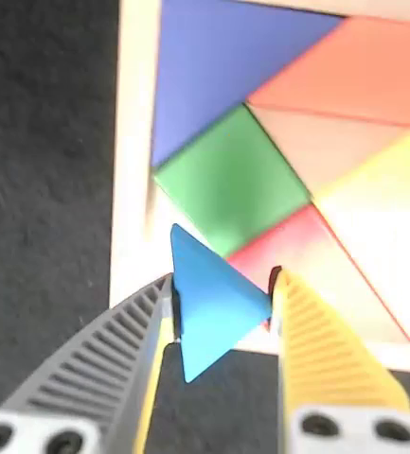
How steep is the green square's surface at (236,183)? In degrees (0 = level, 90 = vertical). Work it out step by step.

Normal (right, down, forward): [-0.05, 0.43, -0.90]
Up: [-0.06, 0.43, -0.90]
Result: 1 deg

